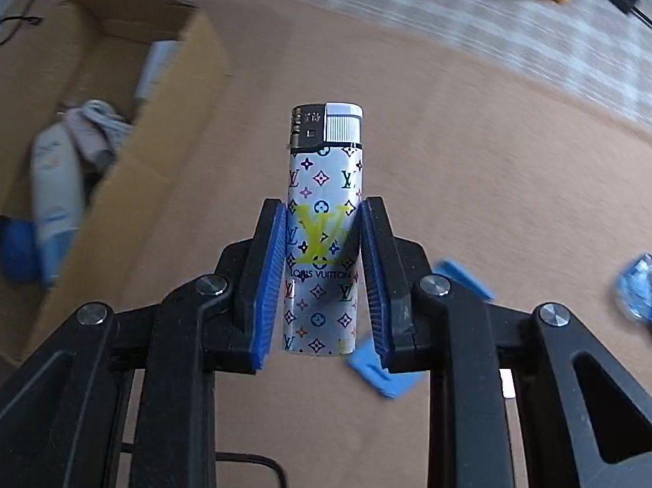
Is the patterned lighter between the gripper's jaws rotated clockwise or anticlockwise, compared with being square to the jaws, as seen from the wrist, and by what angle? clockwise by 2°
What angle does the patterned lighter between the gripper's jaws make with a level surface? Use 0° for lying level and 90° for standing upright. 17°
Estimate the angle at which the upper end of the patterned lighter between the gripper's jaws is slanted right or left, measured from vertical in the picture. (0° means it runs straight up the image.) right by 2°
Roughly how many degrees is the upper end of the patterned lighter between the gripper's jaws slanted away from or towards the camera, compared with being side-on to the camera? towards by 6°
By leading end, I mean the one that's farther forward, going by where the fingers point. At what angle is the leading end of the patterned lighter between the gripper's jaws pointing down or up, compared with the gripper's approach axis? up by 63°
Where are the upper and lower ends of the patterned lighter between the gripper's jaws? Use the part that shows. (328, 103) and (320, 354)
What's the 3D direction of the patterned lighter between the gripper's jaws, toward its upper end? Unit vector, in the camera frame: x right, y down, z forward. x=0.03, y=-0.99, z=-0.13
